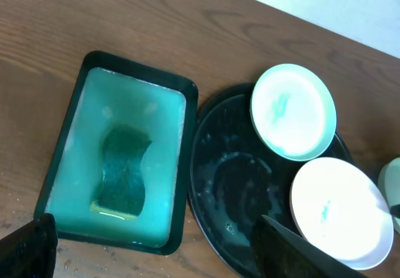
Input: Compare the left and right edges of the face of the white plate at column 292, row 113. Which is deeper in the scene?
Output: Right.
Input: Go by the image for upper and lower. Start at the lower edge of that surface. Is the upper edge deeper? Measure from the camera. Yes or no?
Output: Yes.
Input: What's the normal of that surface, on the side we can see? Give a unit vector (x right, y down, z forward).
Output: x=0.43, y=-0.16, z=-0.89
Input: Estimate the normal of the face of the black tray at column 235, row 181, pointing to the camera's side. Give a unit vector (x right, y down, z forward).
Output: x=0.43, y=-0.30, z=-0.85
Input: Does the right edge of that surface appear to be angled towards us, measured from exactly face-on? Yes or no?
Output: No.
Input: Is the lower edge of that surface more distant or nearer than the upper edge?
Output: Nearer.
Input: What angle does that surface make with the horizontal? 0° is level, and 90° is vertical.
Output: 2 degrees.
